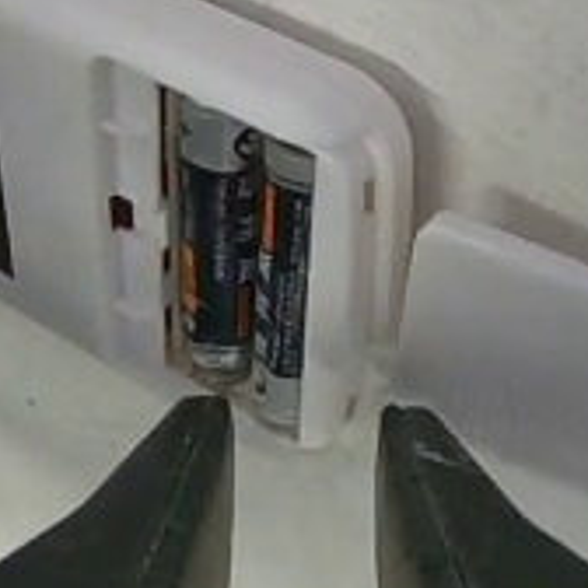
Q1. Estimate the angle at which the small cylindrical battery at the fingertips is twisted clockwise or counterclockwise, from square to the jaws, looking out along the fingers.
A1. 3° clockwise

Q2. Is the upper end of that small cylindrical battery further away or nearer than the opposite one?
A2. nearer

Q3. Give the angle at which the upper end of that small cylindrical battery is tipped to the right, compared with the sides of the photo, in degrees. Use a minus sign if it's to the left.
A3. 3

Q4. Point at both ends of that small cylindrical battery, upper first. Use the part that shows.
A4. (x=289, y=139) and (x=276, y=424)

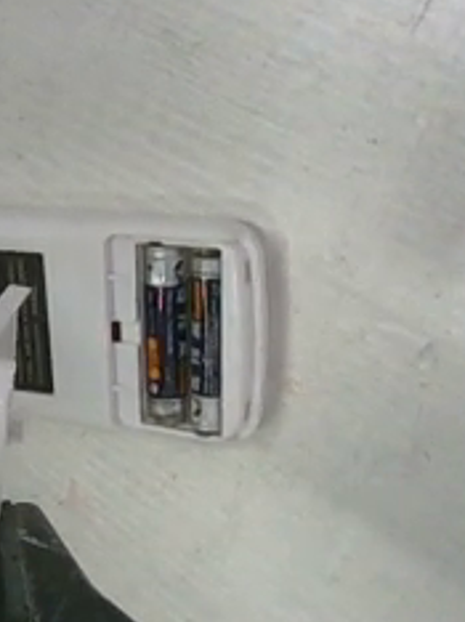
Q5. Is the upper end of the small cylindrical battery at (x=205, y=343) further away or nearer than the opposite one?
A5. nearer

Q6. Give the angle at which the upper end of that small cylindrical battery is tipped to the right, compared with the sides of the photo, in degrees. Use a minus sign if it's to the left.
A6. 0

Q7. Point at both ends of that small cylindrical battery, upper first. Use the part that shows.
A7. (x=204, y=253) and (x=206, y=431)

